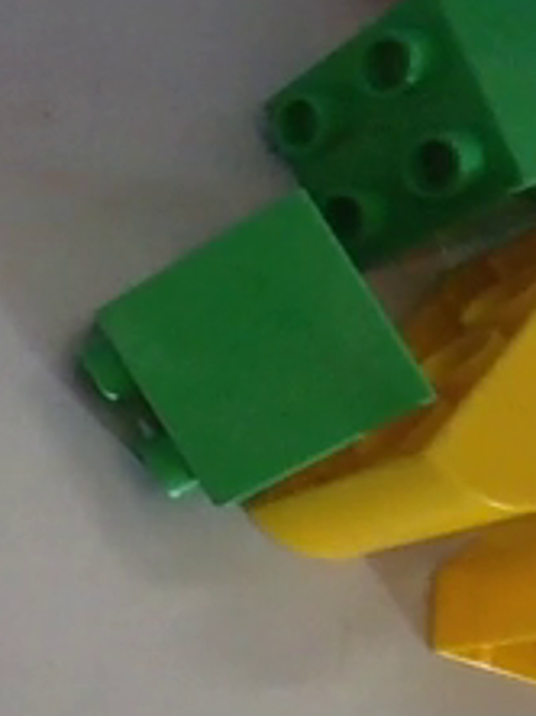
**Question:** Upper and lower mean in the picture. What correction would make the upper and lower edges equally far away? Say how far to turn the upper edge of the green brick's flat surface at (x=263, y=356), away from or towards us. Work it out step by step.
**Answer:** Normal (right, down, forward): x=0.04, y=0.03, z=-1.00
Result: turn it away from us by 1°

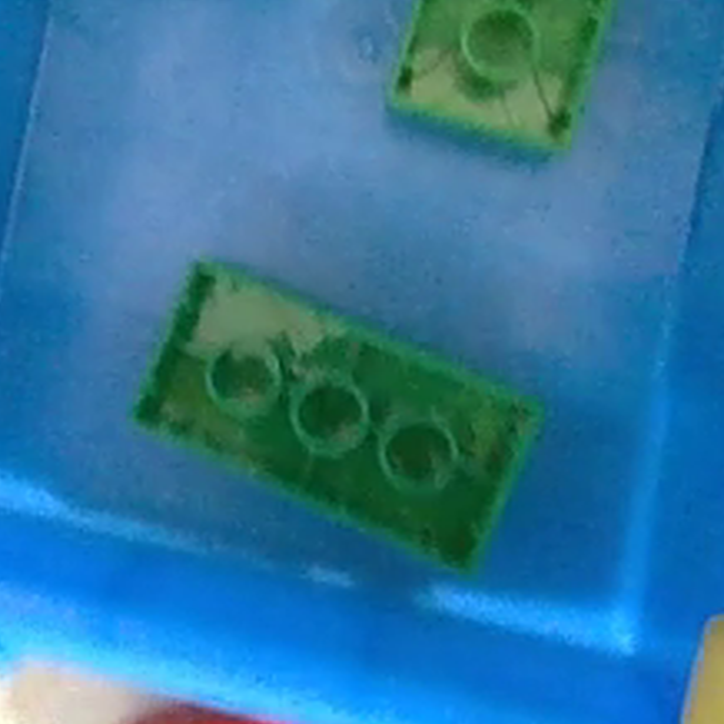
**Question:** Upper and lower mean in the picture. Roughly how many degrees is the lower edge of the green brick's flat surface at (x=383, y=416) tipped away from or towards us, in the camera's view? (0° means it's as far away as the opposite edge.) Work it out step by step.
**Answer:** Normal (right, down, forward): x=-0.07, y=0.05, z=-1.00
Result: away by 5°

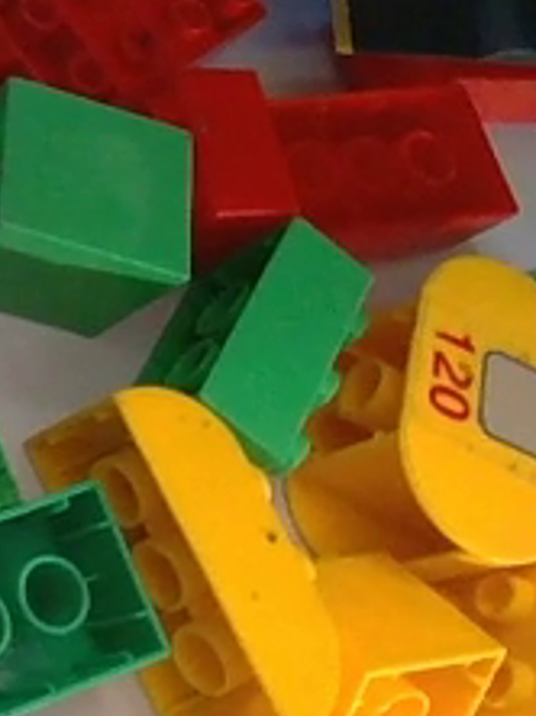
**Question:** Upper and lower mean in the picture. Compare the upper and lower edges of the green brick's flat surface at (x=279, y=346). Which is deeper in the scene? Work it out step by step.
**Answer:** Normal (right, down, forward): x=0.60, y=-0.34, z=-0.72
Result: upper

